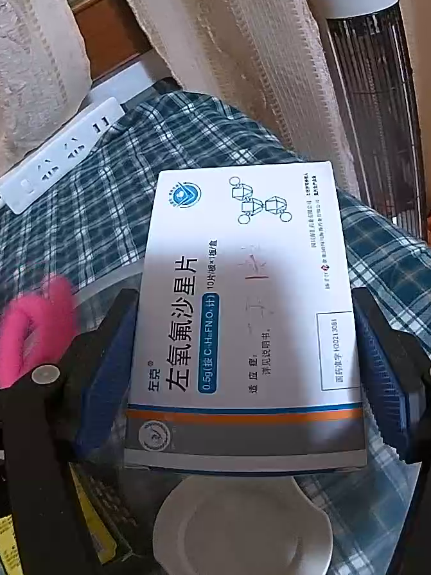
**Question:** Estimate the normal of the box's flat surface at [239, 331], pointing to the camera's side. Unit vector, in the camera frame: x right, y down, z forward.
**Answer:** (-0.15, -0.41, -0.90)

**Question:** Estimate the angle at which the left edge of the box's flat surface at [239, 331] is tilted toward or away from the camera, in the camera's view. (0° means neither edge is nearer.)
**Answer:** away by 6°

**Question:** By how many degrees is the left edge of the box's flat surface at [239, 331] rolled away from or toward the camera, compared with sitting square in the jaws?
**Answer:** away by 5°

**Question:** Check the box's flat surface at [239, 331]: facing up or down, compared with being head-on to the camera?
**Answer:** up

